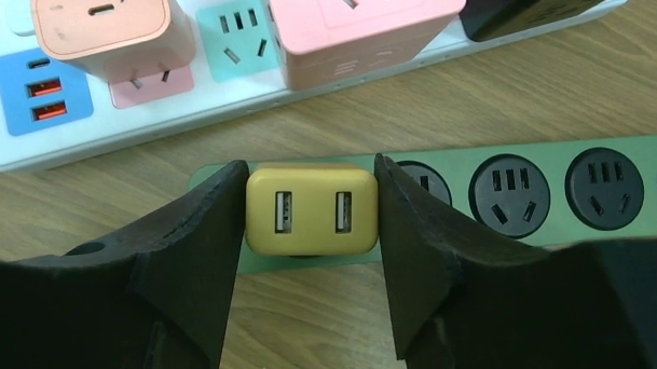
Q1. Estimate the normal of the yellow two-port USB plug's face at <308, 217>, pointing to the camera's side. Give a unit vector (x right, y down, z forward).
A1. x=0.07, y=0.11, z=-0.99

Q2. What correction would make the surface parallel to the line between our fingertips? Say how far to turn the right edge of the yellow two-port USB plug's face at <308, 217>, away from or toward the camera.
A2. turn it toward the camera by 4°

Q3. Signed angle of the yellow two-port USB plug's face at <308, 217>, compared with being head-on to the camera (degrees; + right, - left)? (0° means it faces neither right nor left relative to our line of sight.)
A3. 1

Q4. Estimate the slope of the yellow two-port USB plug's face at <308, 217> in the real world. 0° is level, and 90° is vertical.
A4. 5°

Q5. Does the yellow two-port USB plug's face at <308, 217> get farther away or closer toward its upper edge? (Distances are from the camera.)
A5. closer

